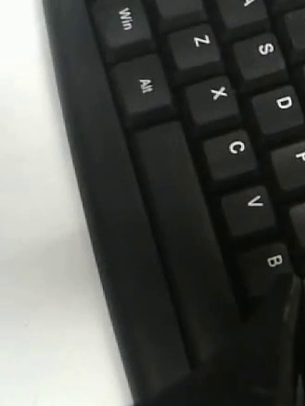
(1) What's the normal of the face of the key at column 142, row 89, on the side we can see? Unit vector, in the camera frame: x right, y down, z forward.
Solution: [-0.32, -0.18, -0.93]
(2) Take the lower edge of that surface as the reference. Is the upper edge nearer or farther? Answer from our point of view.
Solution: farther
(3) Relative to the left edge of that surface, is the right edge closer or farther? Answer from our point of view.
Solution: closer
